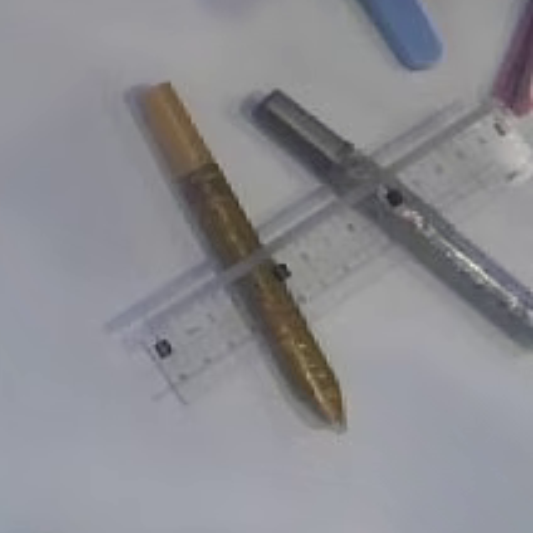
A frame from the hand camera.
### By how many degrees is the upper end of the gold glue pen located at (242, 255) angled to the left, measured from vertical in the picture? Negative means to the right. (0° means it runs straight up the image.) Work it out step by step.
Ends: upper (149, 90); lower (340, 428)
Result: 29

